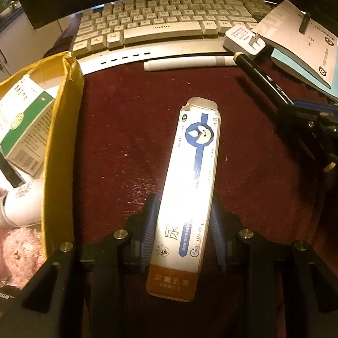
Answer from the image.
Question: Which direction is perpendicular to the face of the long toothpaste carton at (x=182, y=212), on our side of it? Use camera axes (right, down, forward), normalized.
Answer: (-0.11, -0.34, -0.93)

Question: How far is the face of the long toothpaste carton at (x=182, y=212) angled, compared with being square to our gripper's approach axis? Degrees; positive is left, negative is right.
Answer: 4

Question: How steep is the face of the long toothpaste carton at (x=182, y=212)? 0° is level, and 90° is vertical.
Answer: 3°.

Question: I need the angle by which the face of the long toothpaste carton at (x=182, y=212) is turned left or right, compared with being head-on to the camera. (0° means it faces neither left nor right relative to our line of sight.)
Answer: 2° left.

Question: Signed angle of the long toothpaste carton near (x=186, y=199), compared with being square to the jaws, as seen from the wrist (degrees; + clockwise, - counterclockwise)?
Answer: 13

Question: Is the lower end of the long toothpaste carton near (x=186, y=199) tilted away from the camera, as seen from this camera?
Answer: No.

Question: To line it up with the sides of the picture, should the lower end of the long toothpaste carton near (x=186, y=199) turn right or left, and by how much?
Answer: Turn it 10° right.

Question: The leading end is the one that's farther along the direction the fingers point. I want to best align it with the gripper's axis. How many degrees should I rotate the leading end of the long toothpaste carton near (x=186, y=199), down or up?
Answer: Turn it 50° down.

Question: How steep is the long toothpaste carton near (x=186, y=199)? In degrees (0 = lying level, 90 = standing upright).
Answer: 1°.

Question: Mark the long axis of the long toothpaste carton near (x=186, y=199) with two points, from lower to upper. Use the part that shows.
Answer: (x=167, y=298) and (x=204, y=98)

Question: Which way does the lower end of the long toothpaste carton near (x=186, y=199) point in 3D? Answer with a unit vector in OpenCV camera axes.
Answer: (-0.21, 0.93, -0.31)

